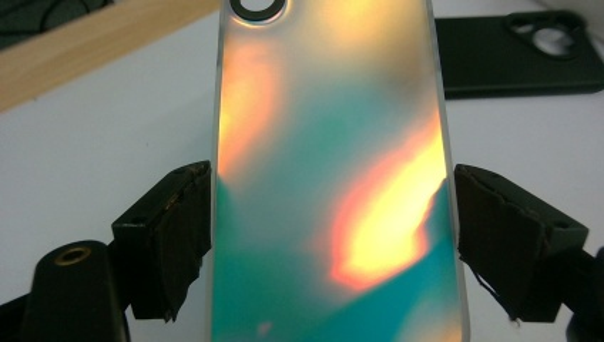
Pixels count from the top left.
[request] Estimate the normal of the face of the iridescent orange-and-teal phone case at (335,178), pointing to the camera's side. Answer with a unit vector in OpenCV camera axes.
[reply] [-0.05, -0.18, -0.98]
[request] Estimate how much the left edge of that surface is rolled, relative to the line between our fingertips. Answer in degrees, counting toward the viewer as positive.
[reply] -3
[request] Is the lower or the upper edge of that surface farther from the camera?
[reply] the upper edge
